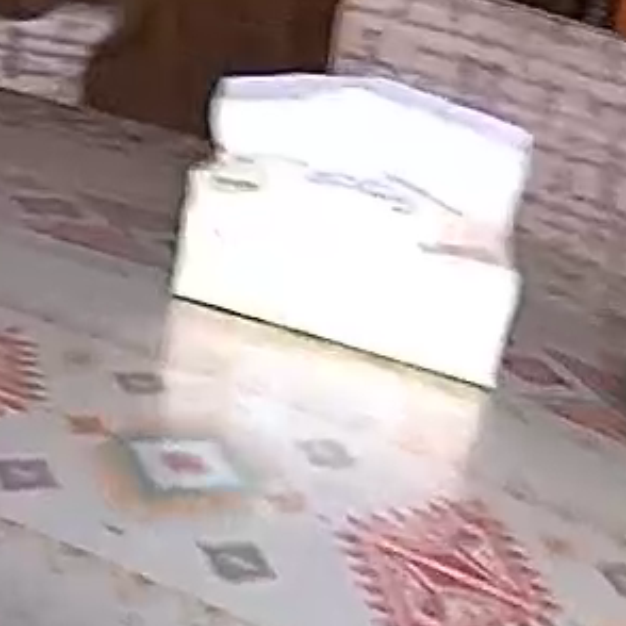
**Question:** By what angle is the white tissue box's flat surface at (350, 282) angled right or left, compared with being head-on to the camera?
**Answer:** Left by 4°.

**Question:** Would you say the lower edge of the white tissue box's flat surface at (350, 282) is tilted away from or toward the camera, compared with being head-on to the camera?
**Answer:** Away.

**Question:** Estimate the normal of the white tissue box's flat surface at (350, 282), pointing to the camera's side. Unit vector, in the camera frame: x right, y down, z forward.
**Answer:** [-0.10, 0.27, -0.96]

